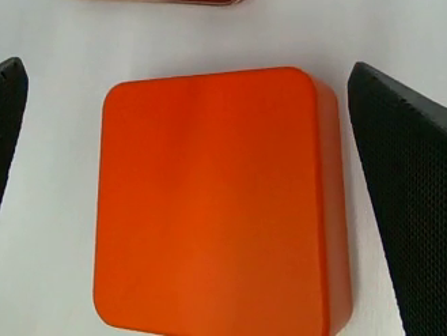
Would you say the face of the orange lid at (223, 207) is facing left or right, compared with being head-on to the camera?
left
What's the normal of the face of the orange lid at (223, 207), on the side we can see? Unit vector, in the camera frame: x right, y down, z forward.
x=-0.43, y=-0.02, z=-0.90
